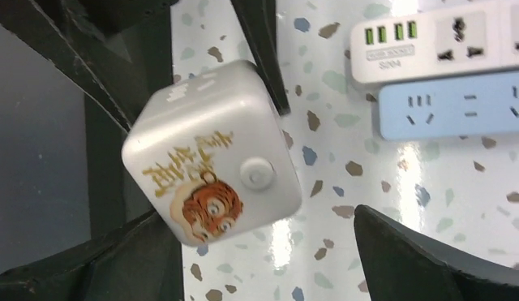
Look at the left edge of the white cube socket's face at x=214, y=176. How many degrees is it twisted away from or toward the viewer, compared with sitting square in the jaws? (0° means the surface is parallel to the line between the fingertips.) Toward by 6 degrees
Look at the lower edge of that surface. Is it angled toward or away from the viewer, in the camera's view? Away
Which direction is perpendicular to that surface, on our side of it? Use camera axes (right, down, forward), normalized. [0.08, 0.45, -0.89]
